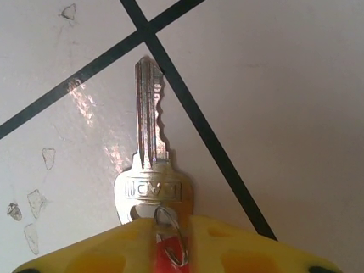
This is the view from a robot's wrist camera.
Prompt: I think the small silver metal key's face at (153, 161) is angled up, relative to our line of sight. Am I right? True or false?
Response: False

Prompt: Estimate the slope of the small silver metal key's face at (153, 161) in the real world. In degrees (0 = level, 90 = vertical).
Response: 2°

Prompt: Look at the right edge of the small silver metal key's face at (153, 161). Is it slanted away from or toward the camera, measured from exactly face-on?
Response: Toward the camera

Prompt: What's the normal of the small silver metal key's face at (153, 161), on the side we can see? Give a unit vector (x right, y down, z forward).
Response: [-0.22, 0.19, -0.96]

